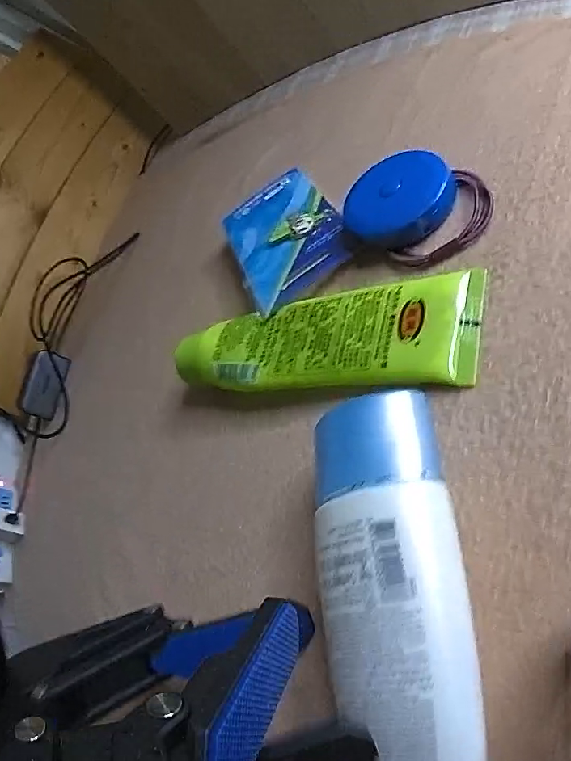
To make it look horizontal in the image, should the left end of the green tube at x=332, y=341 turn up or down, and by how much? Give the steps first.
Ends: left x=175, y=367; right x=491, y=325
Result: turn it 8° up
